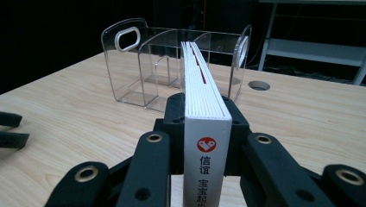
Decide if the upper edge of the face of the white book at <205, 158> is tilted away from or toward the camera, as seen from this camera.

toward the camera

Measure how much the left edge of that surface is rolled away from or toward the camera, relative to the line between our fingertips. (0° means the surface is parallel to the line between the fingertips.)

toward the camera by 1°

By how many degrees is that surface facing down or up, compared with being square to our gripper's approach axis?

down by 5°

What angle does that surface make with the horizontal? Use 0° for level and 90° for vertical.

79°

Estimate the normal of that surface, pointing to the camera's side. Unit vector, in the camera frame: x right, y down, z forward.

[0.02, 0.40, -0.92]

